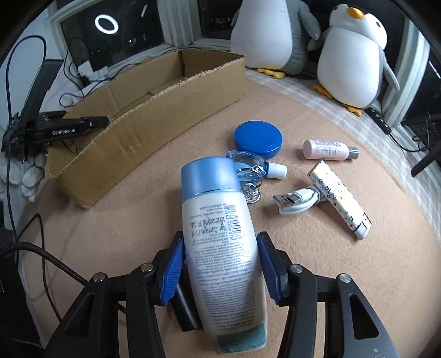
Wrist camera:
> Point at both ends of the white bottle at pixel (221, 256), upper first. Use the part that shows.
(207, 157) and (238, 353)
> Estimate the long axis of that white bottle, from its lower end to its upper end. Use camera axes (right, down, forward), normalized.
x=-0.15, y=-0.91, z=0.38
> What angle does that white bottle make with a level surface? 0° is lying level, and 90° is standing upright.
11°
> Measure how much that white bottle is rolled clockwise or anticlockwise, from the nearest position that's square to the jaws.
10° anticlockwise
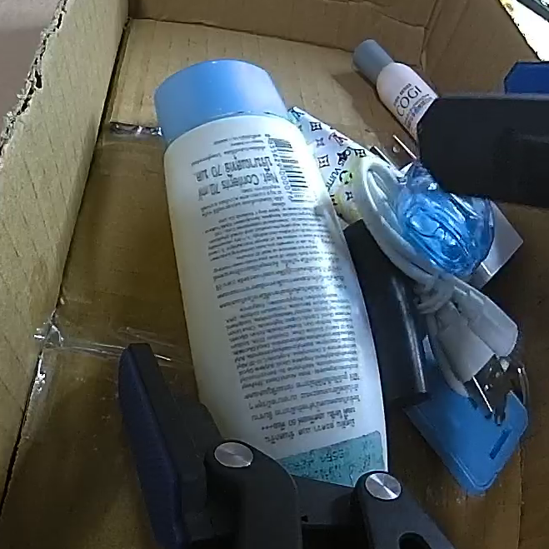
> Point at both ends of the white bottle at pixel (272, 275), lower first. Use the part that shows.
(314, 495) and (201, 62)
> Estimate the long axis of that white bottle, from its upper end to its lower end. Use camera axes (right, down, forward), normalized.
x=0.25, y=0.88, z=-0.40
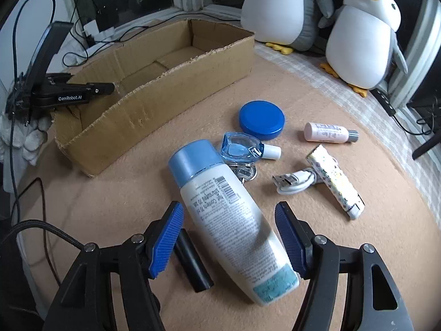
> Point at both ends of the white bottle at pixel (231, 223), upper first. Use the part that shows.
(187, 144) and (280, 298)
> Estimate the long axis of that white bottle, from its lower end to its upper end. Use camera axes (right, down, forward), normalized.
x=-0.49, y=-0.80, z=0.35
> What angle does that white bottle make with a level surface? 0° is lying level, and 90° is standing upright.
4°
